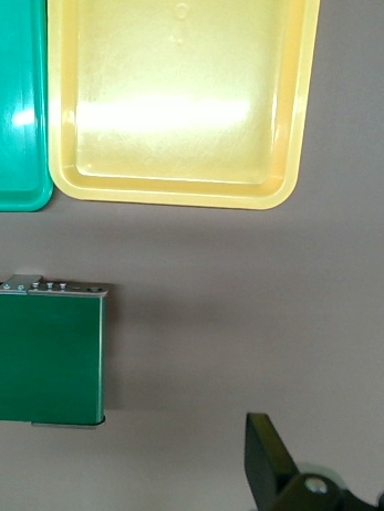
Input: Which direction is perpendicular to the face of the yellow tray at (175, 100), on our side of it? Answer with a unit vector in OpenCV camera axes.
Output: x=0.06, y=0.22, z=-0.97
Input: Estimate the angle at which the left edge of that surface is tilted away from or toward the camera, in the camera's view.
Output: 1 degree toward the camera.
